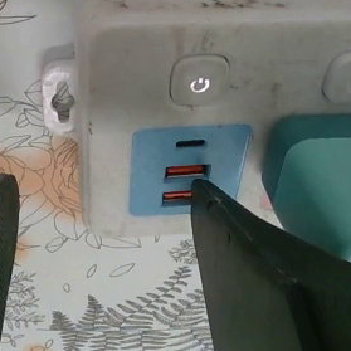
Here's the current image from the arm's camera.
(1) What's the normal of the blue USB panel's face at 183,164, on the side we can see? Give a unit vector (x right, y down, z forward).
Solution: [0.20, 0.67, -0.72]
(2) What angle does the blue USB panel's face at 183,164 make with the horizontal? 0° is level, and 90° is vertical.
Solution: 1°
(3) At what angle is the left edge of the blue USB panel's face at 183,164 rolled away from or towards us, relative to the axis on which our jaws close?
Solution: 6° towards
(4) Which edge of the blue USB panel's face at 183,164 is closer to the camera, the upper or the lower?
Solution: upper
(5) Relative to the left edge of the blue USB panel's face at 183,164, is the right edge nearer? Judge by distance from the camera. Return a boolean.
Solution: false
